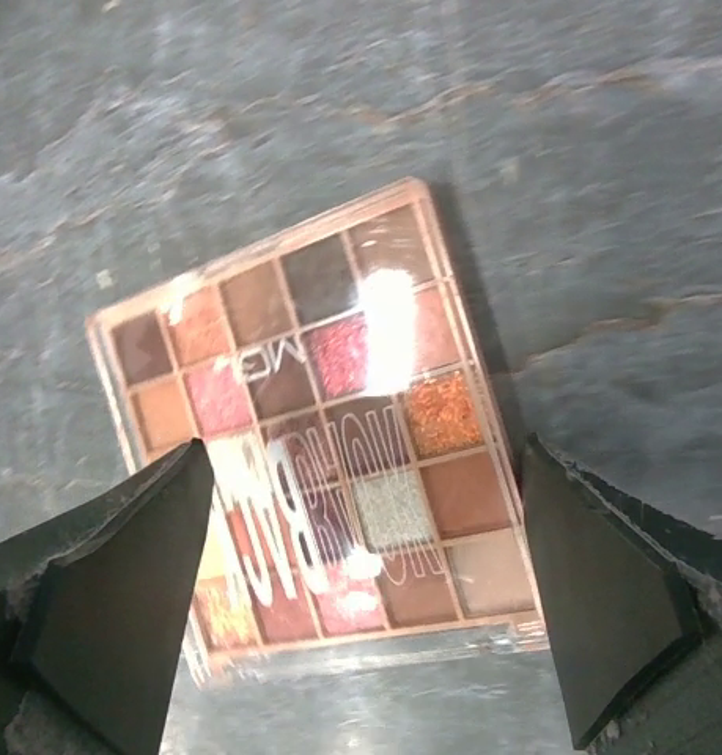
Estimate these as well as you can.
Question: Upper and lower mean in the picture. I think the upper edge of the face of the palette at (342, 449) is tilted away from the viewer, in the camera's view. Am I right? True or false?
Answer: False.

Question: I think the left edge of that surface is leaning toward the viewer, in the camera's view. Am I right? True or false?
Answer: False.

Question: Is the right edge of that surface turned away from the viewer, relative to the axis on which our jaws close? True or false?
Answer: False.

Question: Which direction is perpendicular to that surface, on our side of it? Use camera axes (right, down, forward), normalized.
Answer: [-0.39, 0.10, -0.92]

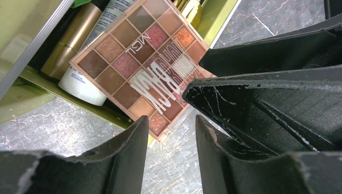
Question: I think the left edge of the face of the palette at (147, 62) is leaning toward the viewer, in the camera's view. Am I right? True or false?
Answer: True.

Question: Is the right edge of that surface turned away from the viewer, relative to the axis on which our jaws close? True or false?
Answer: True.

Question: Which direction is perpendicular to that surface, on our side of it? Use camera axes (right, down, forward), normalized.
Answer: [0.28, 0.05, -0.96]

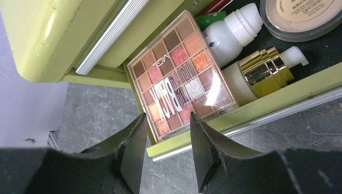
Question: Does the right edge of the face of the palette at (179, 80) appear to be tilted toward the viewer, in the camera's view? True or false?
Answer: True.

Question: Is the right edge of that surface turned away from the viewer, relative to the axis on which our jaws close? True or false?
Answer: False.

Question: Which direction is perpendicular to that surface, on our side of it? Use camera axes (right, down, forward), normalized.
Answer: [-0.59, 0.03, -0.81]

